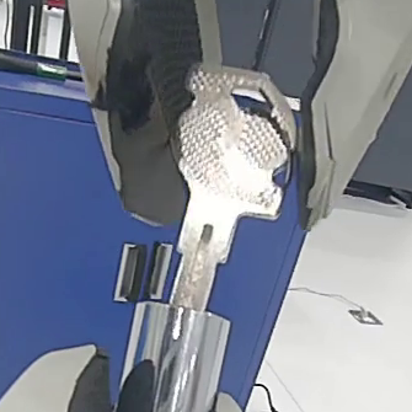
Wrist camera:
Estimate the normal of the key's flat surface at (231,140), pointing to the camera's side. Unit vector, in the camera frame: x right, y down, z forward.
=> x=-0.07, y=-0.24, z=-0.97
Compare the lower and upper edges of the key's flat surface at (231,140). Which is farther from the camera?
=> Upper.
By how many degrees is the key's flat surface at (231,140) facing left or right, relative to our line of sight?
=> Left by 2 degrees.
